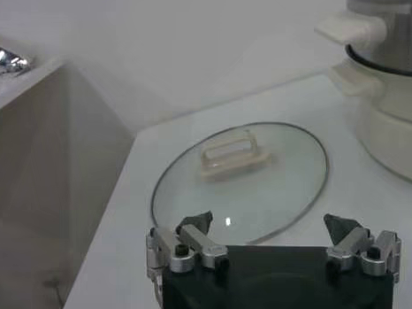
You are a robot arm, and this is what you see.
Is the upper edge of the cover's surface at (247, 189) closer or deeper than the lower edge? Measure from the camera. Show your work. Normal (right, down, forward): (-0.35, -0.77, -0.53)
Result: deeper
